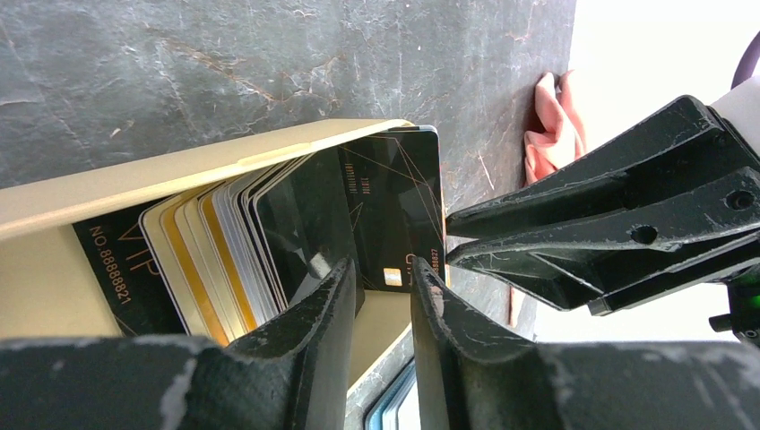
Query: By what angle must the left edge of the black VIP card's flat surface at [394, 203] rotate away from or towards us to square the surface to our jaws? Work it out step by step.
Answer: Normal (right, down, forward): [-0.38, 0.43, -0.82]
Line between the fingertips: [1.00, -0.01, -0.01]
Result: turn it towards us by 22 deg
